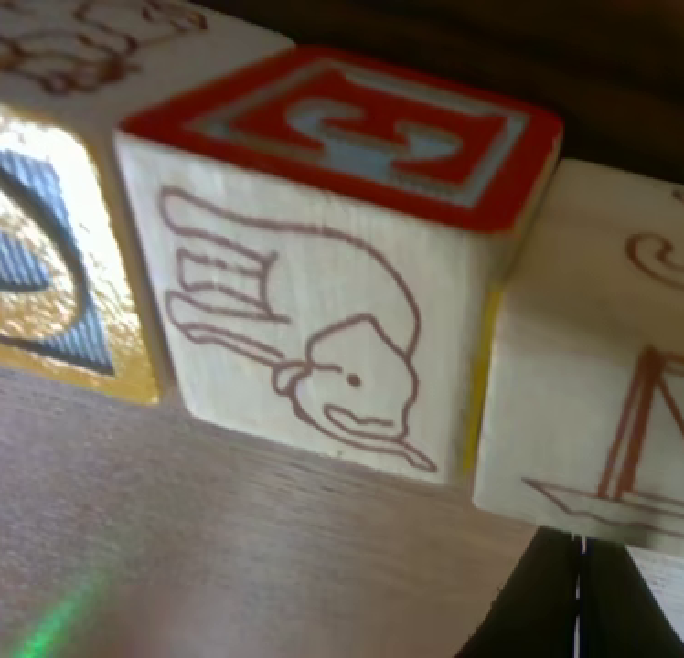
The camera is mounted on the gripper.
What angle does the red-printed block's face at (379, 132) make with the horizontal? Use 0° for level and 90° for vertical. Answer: 89°.
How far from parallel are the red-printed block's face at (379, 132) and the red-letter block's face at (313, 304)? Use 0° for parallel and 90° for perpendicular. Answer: 87°.
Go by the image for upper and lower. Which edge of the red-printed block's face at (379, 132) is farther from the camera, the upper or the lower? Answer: The upper edge.
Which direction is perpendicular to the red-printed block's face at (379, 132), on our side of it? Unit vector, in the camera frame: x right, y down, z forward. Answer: (-0.02, -0.75, -0.66)
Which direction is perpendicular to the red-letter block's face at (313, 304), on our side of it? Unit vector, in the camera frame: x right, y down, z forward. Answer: (-0.45, 0.56, -0.70)
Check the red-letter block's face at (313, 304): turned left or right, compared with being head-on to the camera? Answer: Left.
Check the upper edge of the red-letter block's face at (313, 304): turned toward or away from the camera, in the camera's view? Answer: Toward the camera.
